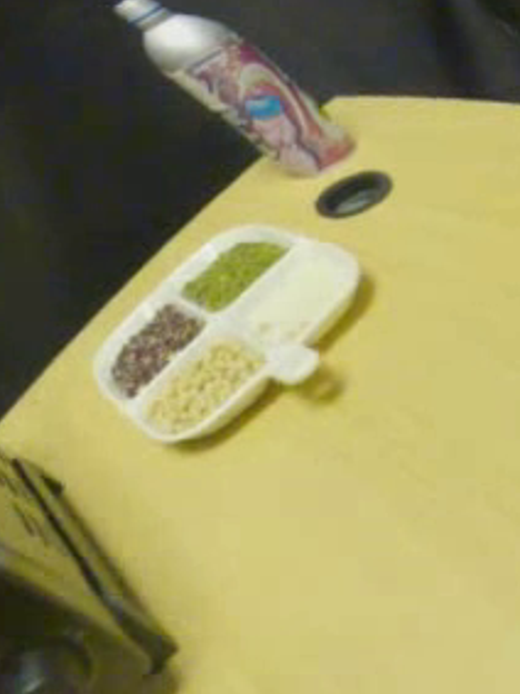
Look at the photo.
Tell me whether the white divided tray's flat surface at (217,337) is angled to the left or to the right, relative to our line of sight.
Left
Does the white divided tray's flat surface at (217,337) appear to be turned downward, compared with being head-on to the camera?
No
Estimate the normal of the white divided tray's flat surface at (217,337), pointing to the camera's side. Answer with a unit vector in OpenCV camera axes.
[-0.57, -0.61, -0.55]
